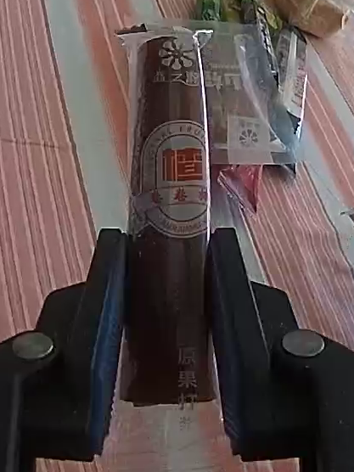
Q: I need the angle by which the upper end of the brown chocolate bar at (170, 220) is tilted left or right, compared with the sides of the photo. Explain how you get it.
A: Ends: upper (176, 33); lower (164, 405)
Result: 2° right.
